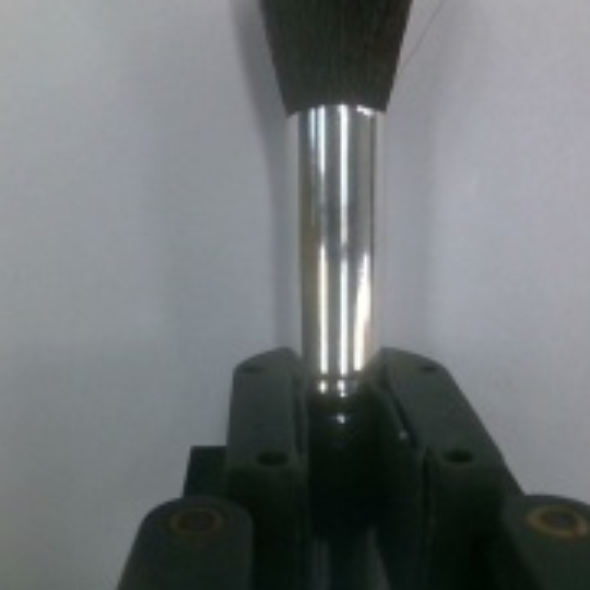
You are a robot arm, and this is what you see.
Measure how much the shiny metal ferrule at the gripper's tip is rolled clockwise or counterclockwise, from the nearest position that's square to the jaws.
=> counterclockwise by 1°
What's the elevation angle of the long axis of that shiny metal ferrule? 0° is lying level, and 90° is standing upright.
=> 10°
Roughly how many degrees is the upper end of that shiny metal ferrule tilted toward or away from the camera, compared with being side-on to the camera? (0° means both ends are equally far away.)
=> 0°
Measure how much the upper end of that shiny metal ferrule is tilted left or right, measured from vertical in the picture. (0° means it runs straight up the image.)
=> 0°
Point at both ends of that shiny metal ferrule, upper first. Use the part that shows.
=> (338, 105) and (336, 394)
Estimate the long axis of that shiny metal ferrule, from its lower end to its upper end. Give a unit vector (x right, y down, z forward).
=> x=0.00, y=-1.00, z=-0.06
